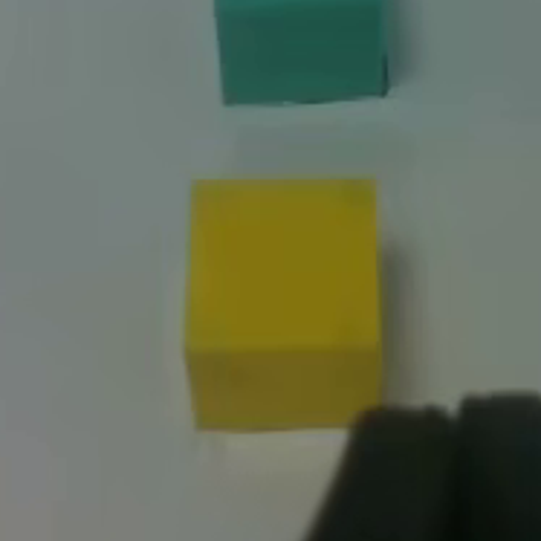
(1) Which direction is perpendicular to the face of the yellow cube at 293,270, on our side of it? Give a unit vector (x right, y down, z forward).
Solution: x=0.00, y=-0.48, z=-0.88
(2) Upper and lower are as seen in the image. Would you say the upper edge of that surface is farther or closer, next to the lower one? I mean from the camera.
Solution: Farther.
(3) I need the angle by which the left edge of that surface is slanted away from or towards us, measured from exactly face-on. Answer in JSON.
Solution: {"direction": "none", "degrees": 0}
